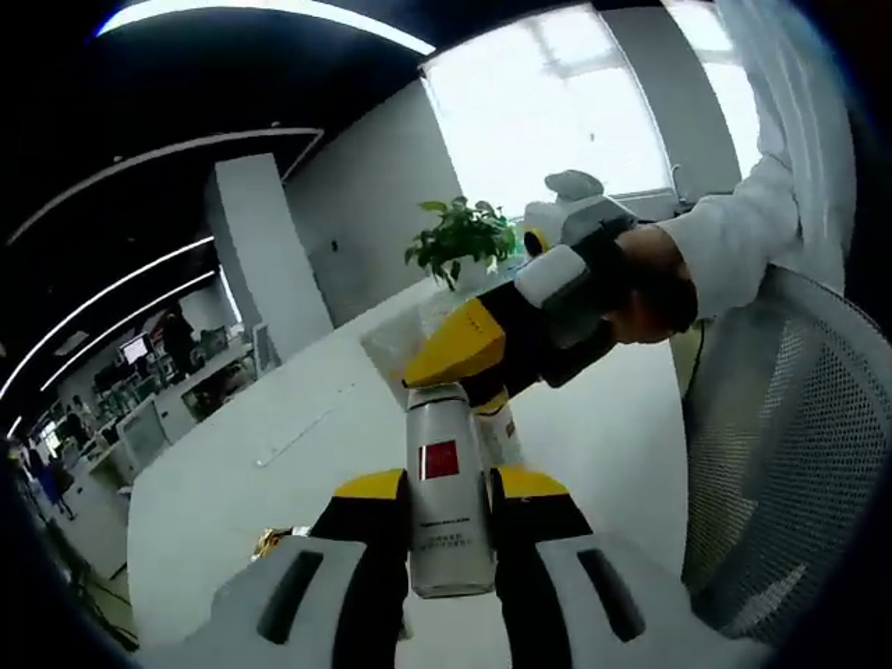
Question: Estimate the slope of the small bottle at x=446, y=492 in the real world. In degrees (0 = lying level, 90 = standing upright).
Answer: 19°

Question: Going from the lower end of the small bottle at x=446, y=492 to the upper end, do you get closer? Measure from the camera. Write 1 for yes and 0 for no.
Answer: 0

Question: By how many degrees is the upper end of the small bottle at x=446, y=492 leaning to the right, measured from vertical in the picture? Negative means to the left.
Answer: -5

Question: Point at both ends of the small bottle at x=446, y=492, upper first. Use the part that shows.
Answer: x=437, y=385 and x=456, y=596

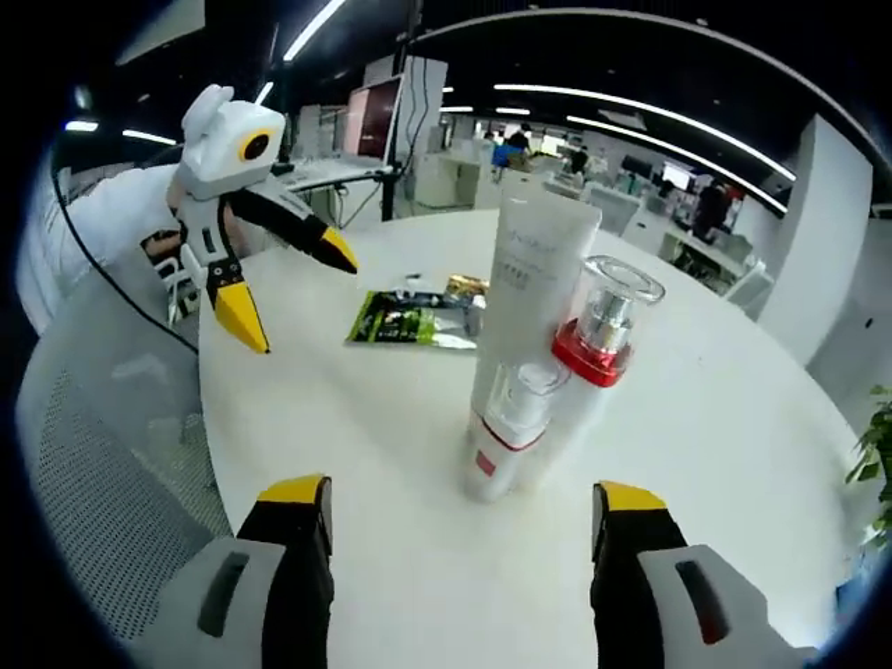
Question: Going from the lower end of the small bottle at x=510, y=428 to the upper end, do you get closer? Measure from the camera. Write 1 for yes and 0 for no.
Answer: 1

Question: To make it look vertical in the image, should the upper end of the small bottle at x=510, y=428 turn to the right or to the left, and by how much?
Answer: Turn it 23° to the left

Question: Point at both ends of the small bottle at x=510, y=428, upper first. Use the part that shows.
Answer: x=540, y=355 and x=478, y=500

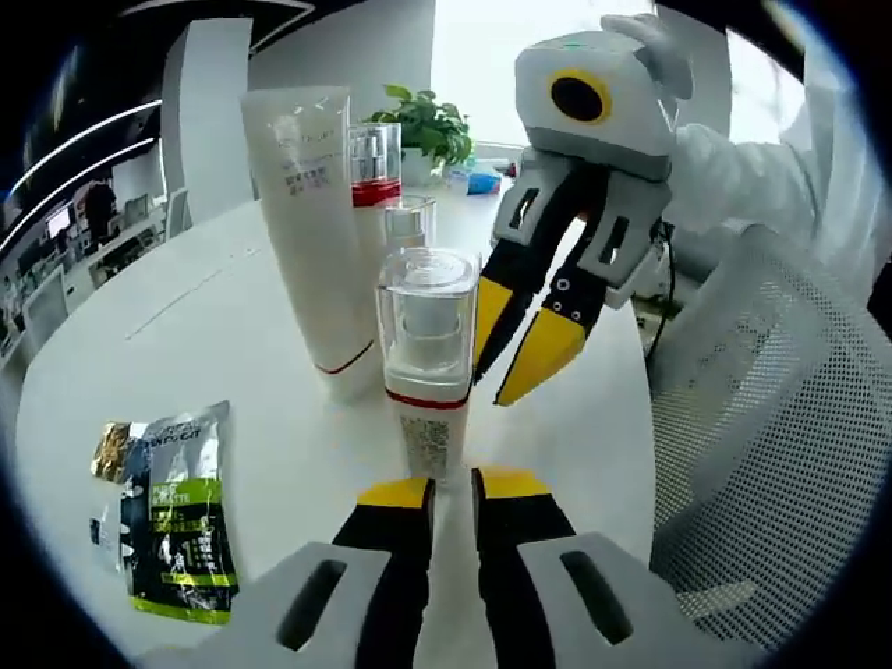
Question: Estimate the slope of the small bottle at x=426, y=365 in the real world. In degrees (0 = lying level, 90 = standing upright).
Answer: 82°

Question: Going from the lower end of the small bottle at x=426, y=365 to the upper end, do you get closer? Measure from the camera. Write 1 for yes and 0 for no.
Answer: 1

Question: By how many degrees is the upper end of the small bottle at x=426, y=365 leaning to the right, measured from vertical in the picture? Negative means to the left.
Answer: -4

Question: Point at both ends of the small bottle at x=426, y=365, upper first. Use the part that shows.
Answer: x=419, y=247 and x=437, y=482

